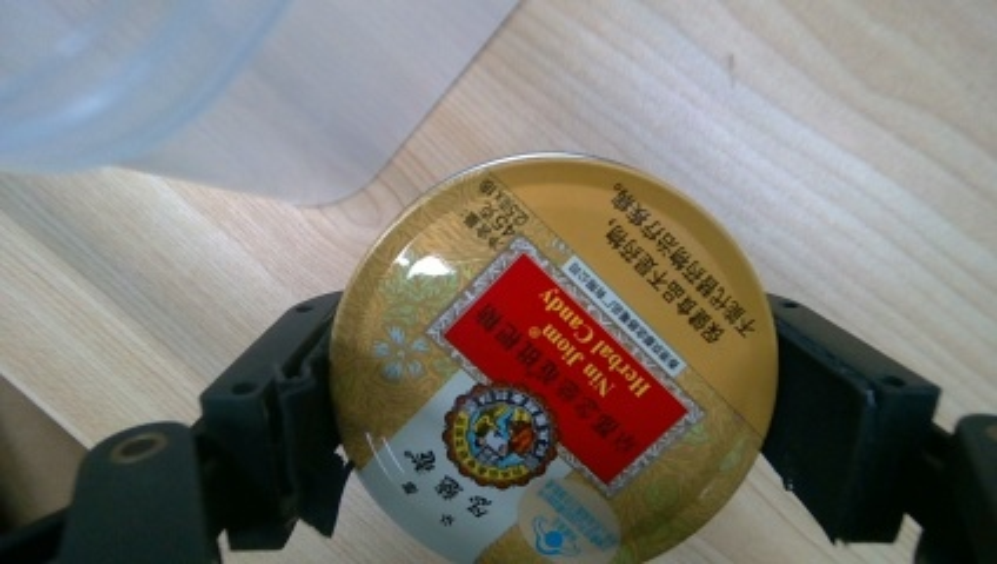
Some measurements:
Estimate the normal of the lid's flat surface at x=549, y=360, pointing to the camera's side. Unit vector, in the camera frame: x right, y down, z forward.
(0.00, 0.09, -1.00)

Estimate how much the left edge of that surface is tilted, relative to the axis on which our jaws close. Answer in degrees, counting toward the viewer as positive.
0

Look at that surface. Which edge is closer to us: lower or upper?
The upper edge.

